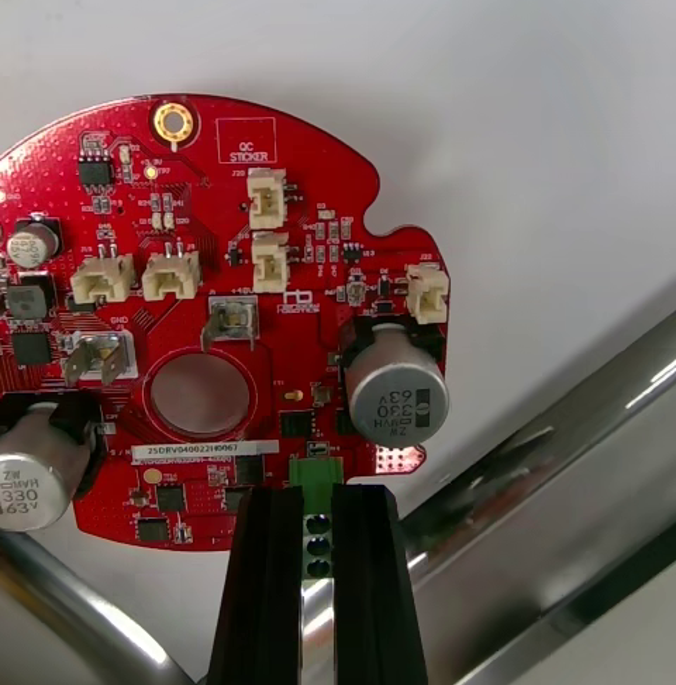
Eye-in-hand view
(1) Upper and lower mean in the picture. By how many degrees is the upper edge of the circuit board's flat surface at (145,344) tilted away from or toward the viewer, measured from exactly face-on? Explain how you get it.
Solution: Normal (right, down, forward): x=0.16, y=0.45, z=-0.88
Result: 27° toward
